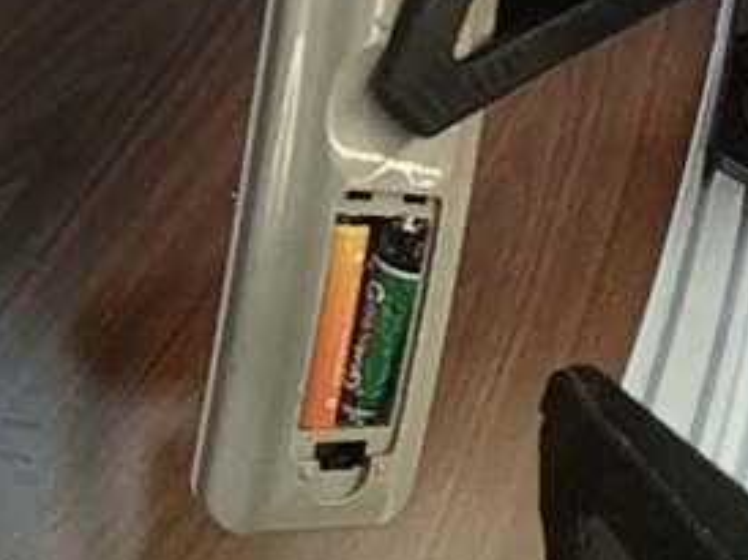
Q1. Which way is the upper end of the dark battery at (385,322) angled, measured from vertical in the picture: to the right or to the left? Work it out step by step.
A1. Ends: upper (406,216); lower (362,427)
Result: Right.

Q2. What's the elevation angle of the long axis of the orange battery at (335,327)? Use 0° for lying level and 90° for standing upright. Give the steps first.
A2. Ends: lower (315,431); upper (354,223)
Axis, upper to lower (right, down, forward): x=-0.16, y=0.97, z=0.20
Up: x=0.32, y=-0.43, z=-0.84
Result: 40 degrees.

